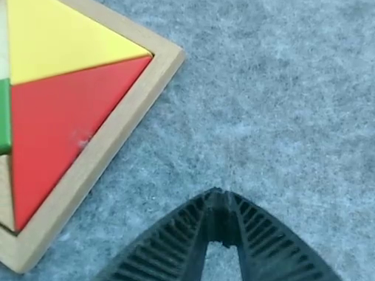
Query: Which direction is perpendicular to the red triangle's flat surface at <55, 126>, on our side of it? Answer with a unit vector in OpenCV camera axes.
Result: (-0.17, -0.27, -0.95)
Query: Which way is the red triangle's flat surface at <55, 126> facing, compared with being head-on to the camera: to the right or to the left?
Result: Left
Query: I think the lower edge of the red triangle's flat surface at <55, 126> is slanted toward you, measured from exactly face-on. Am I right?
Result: Yes
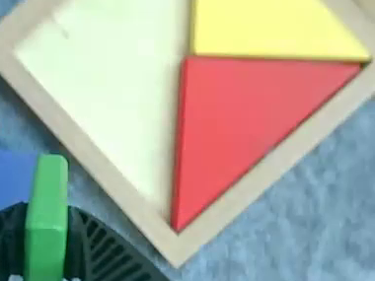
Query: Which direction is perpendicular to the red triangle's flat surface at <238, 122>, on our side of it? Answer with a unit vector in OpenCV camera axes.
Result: (0.22, 0.04, -0.97)
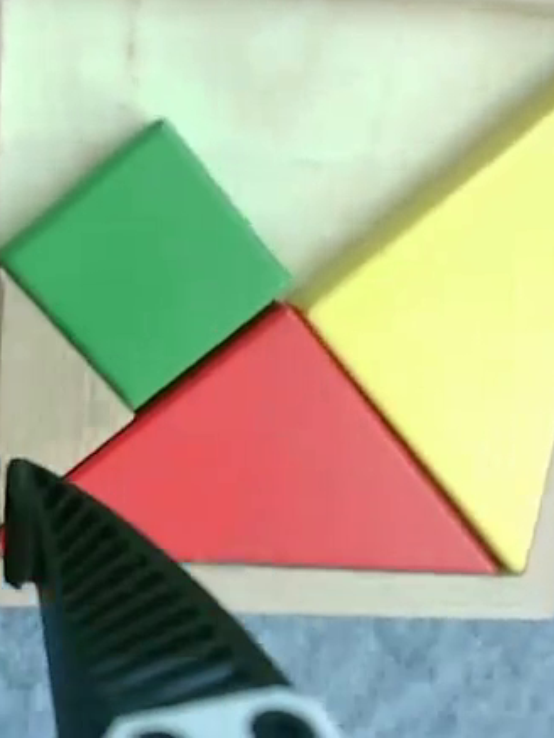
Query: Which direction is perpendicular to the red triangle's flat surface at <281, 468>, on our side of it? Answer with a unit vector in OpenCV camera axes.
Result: (0.34, 0.29, -0.89)
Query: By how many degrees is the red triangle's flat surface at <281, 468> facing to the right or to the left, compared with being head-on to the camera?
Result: 22 degrees right
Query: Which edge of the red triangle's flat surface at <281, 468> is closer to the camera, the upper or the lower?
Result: Upper
